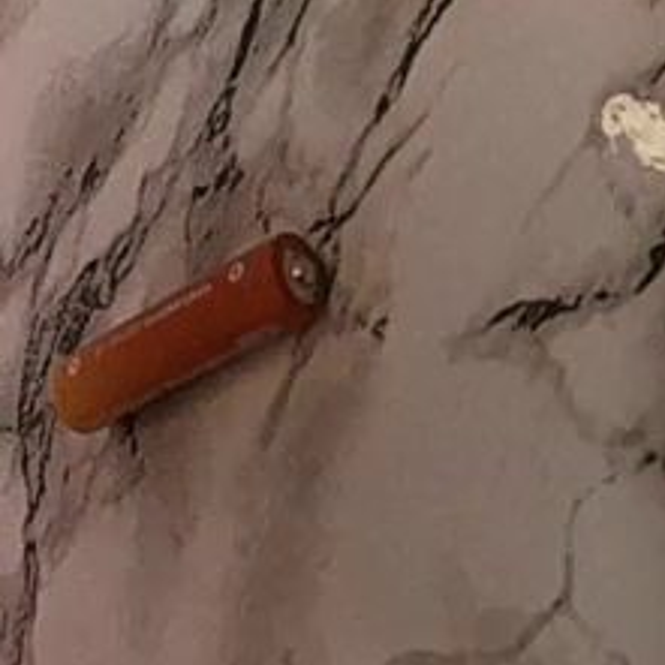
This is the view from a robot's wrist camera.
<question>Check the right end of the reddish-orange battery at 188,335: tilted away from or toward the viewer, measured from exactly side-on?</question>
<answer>Toward.</answer>
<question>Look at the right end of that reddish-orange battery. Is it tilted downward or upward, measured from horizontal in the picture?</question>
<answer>Up.</answer>
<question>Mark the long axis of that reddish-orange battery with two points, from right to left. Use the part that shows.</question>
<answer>319,260 and 58,416</answer>
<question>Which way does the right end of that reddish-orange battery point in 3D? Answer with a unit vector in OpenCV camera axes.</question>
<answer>(0.75, -0.35, -0.56)</answer>
